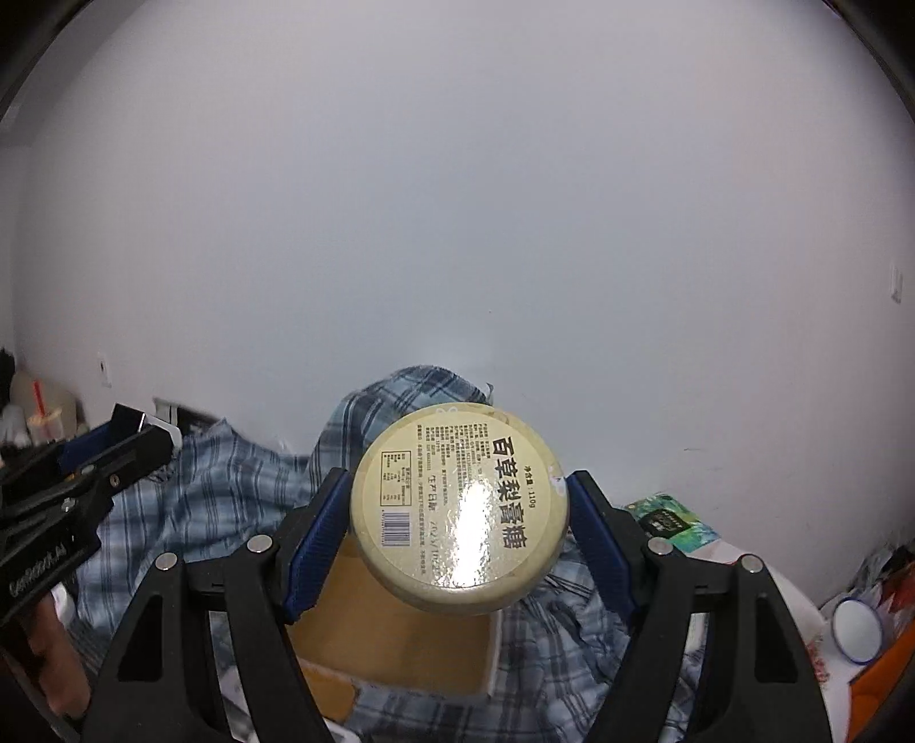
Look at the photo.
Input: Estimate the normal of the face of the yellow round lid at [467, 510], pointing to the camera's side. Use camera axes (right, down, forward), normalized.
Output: [-0.04, -0.67, -0.74]
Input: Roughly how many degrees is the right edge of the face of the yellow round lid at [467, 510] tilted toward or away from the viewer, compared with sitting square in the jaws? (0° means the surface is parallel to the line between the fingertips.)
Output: 3° toward.
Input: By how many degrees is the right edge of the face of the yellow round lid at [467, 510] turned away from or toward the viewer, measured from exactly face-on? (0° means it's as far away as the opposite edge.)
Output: 1° toward.
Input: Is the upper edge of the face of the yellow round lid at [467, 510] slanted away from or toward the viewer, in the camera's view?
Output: Away.
